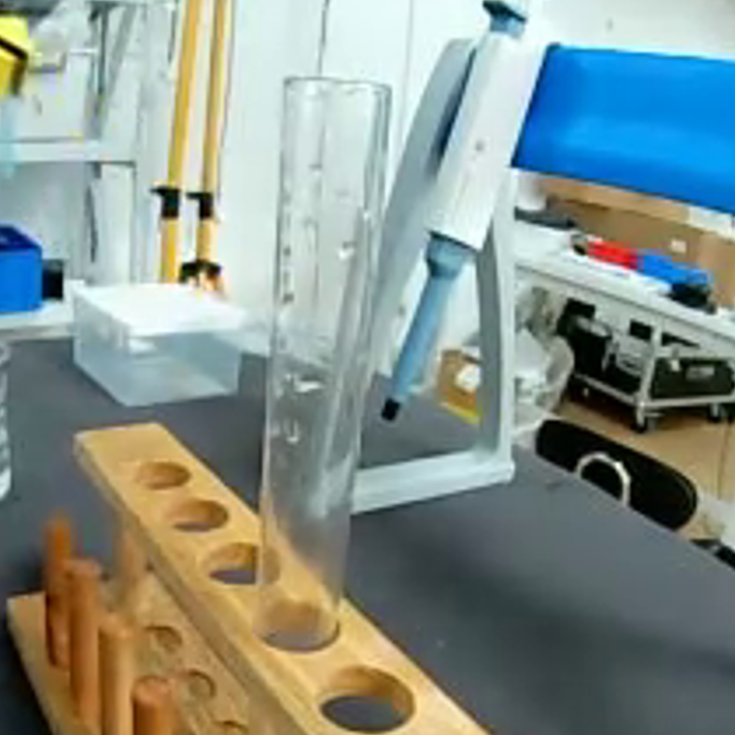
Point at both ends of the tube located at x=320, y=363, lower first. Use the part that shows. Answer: x=293, y=647 and x=339, y=80
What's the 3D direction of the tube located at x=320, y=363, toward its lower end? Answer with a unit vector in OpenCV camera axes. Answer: x=-0.11, y=0.94, z=0.32
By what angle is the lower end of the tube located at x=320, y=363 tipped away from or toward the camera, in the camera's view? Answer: 22° away
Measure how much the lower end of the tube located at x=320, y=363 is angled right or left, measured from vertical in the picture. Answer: 5° left
